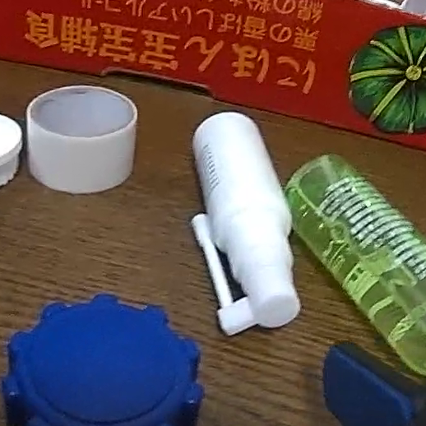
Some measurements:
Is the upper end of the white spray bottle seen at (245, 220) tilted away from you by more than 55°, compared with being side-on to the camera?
no

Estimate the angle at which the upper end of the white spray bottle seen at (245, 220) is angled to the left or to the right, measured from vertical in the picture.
left by 9°

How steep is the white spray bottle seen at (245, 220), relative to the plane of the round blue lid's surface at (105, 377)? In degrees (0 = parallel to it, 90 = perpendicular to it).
6°

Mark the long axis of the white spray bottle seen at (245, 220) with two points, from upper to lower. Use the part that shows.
(227, 112) and (262, 329)

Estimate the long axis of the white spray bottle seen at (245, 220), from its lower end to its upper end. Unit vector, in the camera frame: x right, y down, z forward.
[-0.09, -0.76, 0.65]

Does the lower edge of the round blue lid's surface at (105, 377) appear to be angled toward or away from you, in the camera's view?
toward

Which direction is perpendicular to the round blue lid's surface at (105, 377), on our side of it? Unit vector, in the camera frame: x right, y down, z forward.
[0.07, -0.73, -0.68]

